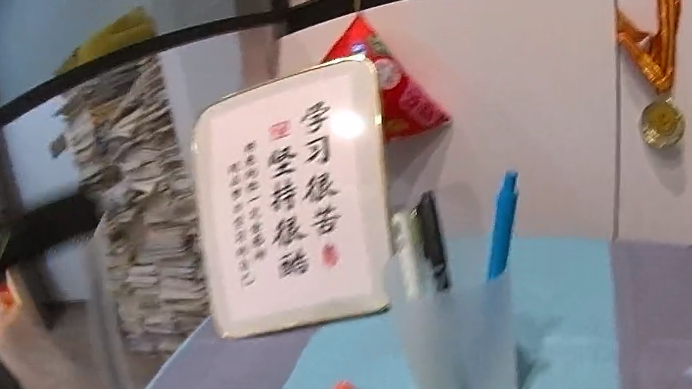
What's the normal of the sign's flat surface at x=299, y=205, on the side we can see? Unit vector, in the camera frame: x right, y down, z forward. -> (-0.29, -0.12, -0.95)
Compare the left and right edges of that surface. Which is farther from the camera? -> The left edge
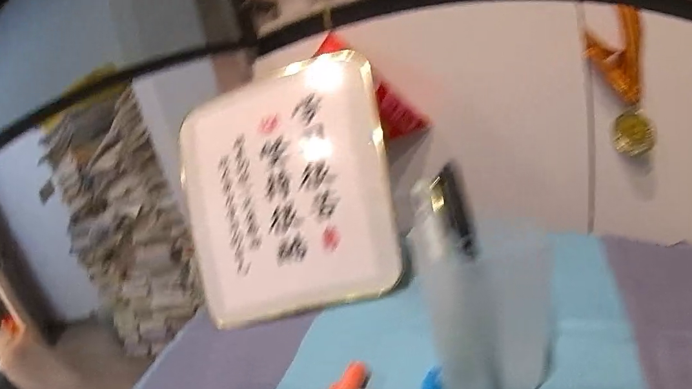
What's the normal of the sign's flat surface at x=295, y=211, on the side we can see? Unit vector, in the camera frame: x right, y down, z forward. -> (-0.22, -0.16, -0.96)
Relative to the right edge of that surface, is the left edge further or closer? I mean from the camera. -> Further
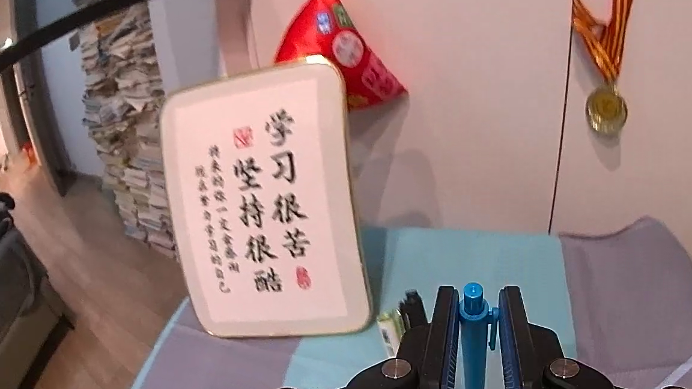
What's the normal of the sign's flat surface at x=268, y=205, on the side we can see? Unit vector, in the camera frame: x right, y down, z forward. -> (-0.18, 0.14, -0.97)
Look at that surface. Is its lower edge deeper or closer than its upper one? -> Deeper
